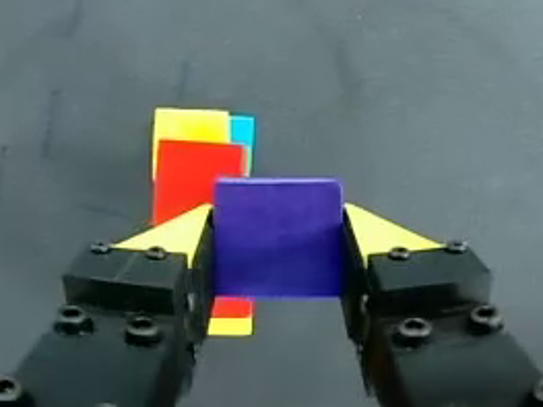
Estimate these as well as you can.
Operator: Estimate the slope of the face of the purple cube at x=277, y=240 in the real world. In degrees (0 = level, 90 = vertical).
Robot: 6°
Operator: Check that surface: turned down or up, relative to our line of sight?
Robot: down
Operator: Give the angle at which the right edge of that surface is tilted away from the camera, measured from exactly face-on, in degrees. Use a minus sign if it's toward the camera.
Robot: 1
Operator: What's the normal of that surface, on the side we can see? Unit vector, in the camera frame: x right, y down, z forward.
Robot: x=0.01, y=0.10, z=-0.99
